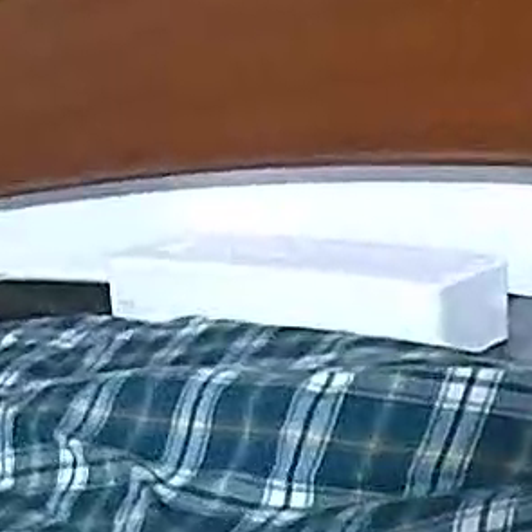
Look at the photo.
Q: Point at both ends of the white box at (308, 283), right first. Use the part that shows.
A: (513, 303) and (105, 275)
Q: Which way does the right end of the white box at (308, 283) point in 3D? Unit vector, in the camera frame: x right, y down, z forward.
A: [0.68, 0.07, -0.73]
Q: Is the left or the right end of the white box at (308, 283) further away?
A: the left end
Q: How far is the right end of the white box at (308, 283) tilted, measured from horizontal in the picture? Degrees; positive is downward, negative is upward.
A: 4
